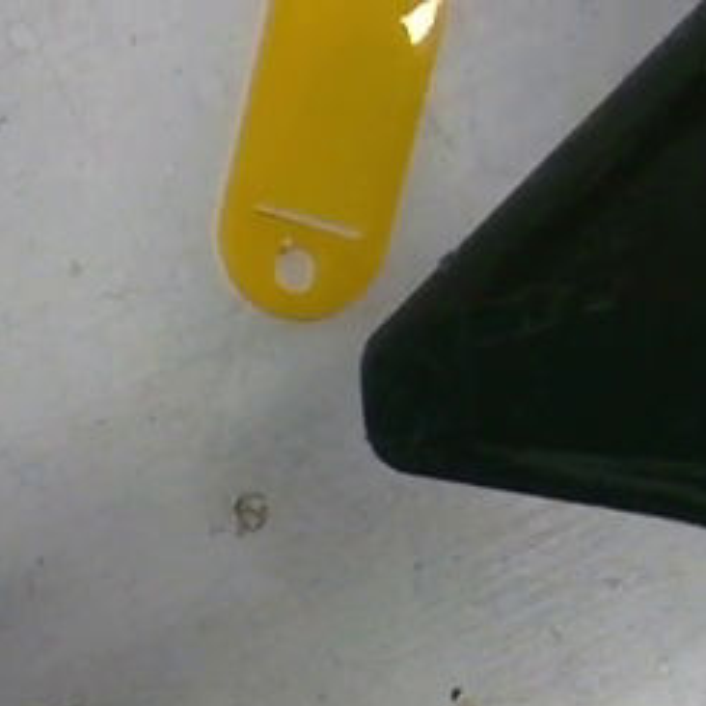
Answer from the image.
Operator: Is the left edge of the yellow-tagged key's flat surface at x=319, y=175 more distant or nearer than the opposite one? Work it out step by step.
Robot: Normal (right, down, forward): [0.39, -0.12, -0.91]
Result: Nearer
